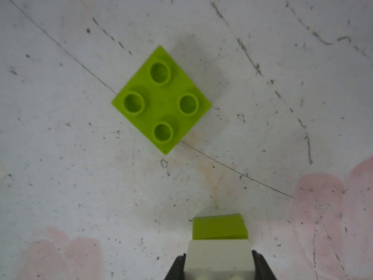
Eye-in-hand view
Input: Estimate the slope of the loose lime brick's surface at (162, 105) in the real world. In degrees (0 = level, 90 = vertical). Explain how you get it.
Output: Normal (right, down, forward): [-0.05, 0.16, -0.99]
Up: [-0.06, 0.16, -0.98]
Result: 1°
